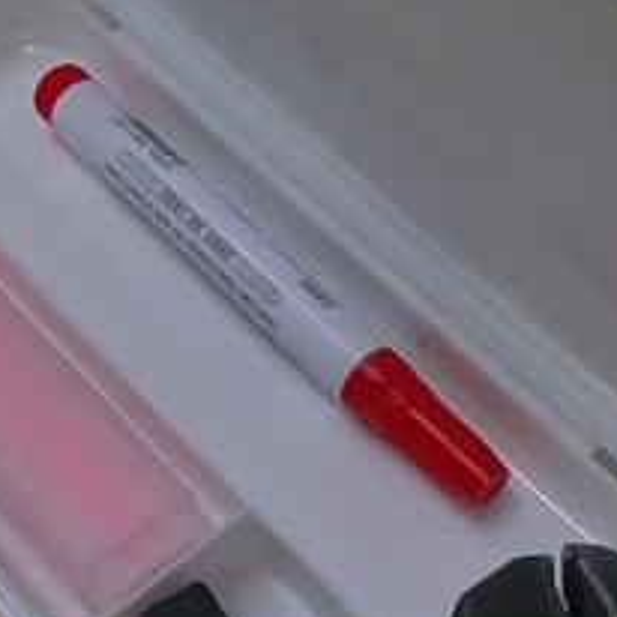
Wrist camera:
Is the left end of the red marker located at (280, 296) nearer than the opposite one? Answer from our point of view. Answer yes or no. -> no
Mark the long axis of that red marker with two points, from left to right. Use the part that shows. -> (46, 76) and (494, 497)
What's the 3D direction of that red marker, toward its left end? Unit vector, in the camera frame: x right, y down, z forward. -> x=-0.65, y=-0.60, z=0.46
